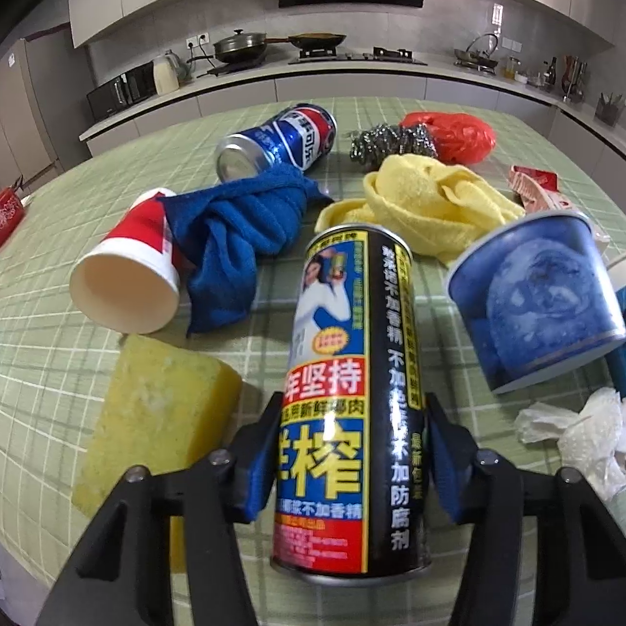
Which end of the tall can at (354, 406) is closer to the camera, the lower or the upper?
the lower end
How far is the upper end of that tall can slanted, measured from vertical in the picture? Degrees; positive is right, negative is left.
0
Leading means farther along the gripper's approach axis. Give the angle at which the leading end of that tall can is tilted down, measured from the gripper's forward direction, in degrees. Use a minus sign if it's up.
-46
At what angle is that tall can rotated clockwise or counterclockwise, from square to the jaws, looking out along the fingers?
1 degree clockwise
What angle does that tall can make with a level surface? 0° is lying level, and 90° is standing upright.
4 degrees
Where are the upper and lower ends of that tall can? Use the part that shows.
(354, 224) and (353, 585)
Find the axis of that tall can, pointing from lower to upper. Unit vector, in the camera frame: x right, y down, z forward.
x=0.07, y=-0.86, z=0.51
